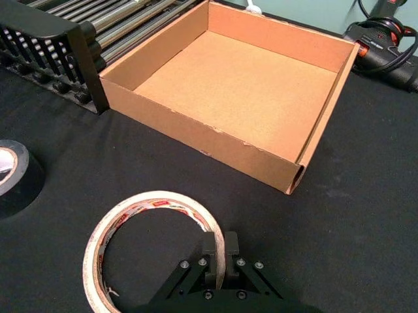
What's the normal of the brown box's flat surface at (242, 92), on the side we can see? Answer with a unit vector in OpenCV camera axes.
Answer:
x=0.02, y=-0.60, z=-0.80
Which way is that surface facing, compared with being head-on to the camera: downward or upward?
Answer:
Upward
